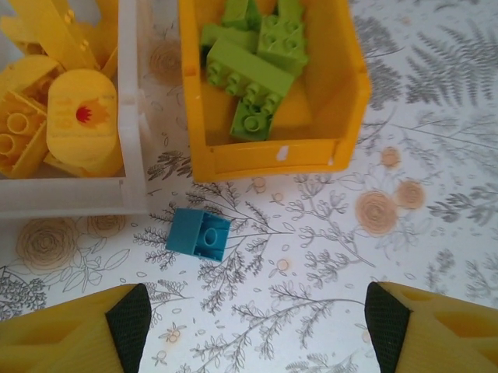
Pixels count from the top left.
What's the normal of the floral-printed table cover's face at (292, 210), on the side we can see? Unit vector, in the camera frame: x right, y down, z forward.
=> (0.18, -0.22, -0.96)
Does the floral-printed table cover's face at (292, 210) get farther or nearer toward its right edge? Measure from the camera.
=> farther
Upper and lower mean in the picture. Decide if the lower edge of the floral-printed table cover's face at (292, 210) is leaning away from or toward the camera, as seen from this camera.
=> toward
